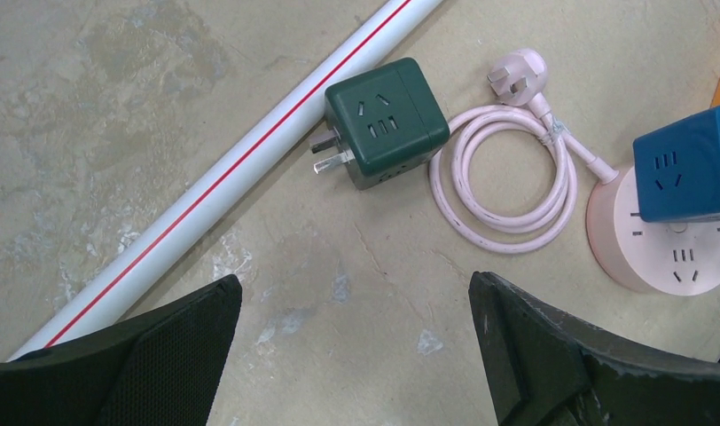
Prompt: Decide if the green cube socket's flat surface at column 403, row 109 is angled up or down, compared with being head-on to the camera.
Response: up

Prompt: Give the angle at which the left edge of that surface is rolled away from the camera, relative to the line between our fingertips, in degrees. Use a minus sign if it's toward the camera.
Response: -7

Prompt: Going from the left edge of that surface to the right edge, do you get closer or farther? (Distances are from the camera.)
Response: farther

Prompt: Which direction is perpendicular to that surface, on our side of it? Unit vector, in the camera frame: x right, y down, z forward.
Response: (0.07, -0.12, -0.99)

